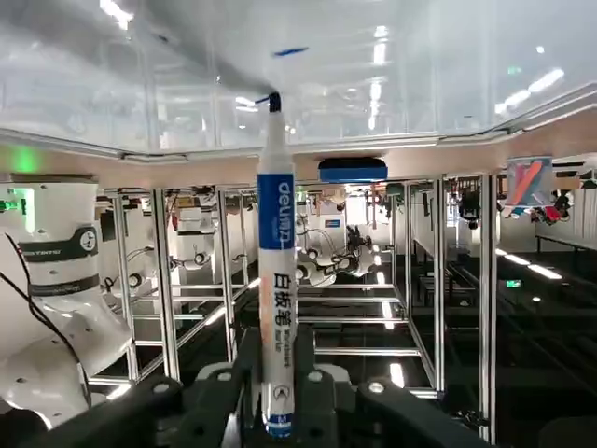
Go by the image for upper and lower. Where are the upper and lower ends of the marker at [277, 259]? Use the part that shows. [275, 92] and [279, 437]
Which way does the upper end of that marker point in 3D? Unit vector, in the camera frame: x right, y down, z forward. [0.00, -0.99, -0.10]
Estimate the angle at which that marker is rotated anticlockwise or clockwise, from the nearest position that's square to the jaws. 0 degrees.
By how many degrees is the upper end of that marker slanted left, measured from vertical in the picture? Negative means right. 1
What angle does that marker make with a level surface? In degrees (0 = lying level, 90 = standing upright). 87 degrees.
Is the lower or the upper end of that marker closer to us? The upper end.
